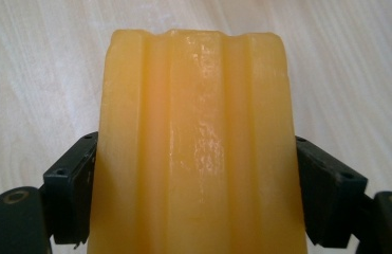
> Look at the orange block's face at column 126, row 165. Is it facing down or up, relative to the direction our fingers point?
up
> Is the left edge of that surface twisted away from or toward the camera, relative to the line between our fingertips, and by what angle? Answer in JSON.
{"direction": "none", "degrees": 0}
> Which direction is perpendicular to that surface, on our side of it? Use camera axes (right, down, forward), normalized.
(0.13, -0.20, -0.97)
